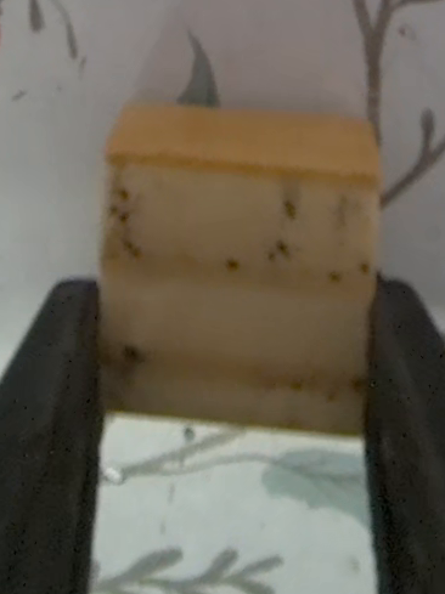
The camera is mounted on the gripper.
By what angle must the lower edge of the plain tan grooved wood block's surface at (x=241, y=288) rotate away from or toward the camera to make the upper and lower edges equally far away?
Turn it toward the camera by 29 deg.
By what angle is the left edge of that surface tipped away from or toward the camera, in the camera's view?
Away by 3 deg.
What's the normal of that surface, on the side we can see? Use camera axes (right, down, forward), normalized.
[-0.07, 0.48, -0.87]
